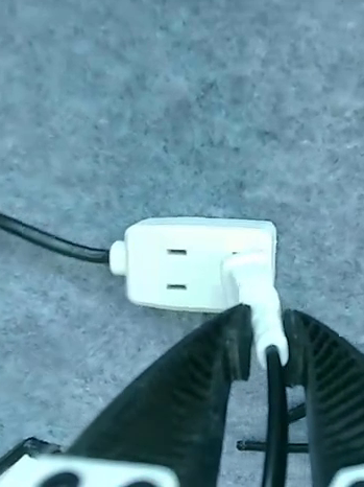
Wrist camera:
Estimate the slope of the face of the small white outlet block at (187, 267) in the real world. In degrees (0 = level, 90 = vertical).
6 degrees
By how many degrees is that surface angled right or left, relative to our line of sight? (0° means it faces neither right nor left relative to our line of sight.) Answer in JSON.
{"direction": "left", "degrees": 12}
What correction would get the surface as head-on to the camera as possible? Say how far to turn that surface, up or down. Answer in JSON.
{"turn": "up", "degrees": 26}
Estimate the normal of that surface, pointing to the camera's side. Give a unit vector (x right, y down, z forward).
[-0.20, 0.39, -0.90]
